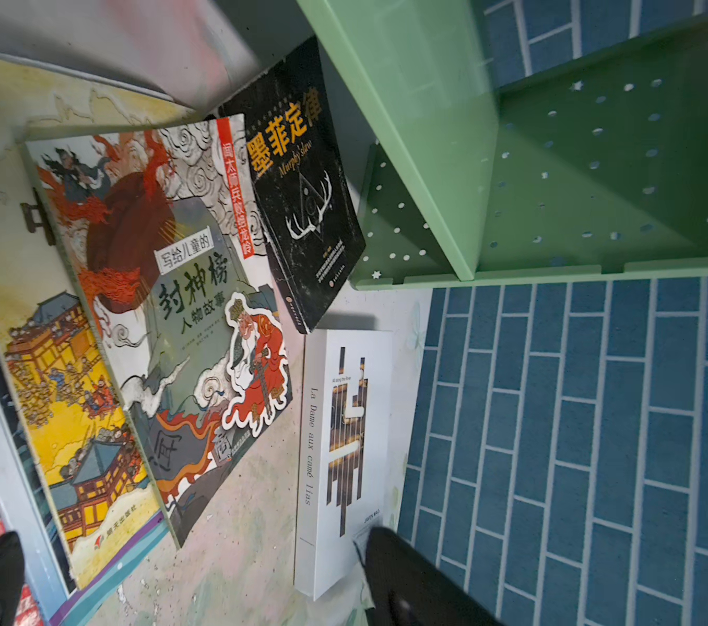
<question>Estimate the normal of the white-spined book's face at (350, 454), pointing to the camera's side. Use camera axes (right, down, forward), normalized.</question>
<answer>x=0.90, y=0.03, z=-0.43</answer>
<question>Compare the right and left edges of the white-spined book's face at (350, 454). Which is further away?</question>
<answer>right</answer>
